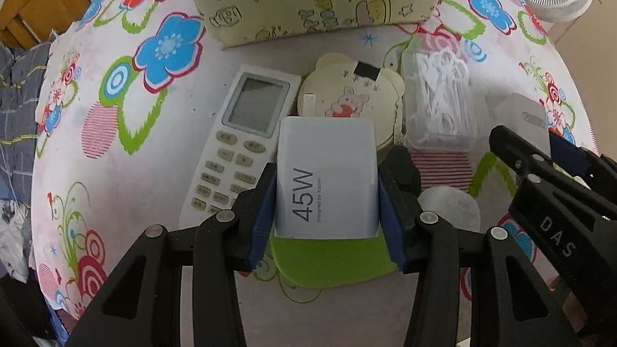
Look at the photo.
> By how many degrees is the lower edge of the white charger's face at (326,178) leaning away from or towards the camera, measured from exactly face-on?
7° towards
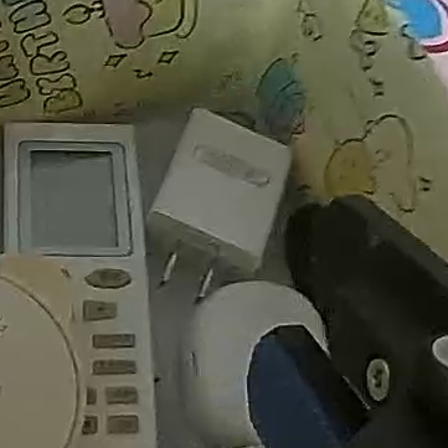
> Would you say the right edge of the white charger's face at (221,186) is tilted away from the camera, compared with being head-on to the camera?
Yes
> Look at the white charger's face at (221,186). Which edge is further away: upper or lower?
Upper
